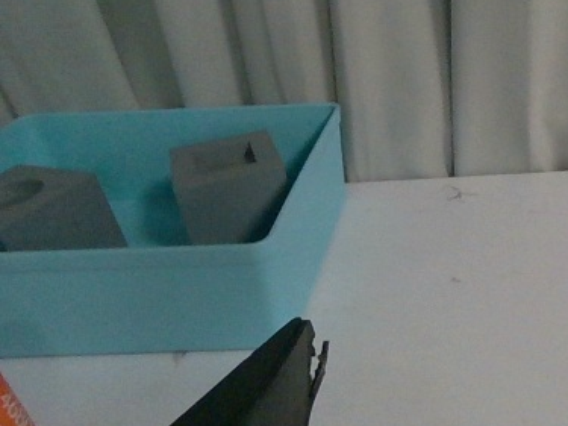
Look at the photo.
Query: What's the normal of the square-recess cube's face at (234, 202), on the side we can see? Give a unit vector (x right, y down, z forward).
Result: x=0.22, y=0.47, z=-0.85
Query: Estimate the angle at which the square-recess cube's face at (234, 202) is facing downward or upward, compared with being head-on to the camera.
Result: 28 deg downward
